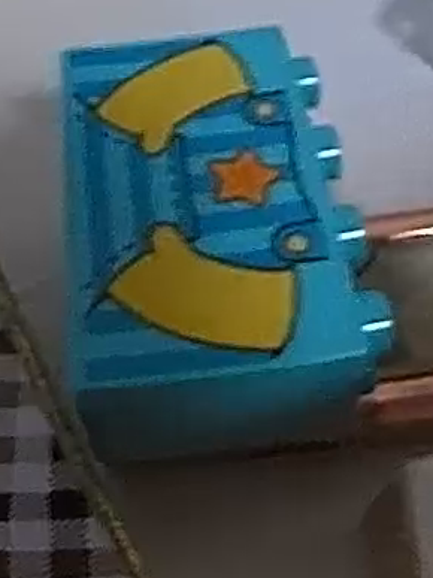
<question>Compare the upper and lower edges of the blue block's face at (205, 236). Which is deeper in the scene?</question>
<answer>upper</answer>
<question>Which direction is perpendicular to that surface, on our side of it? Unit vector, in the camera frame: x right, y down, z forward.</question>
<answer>x=-0.05, y=-0.44, z=-0.89</answer>
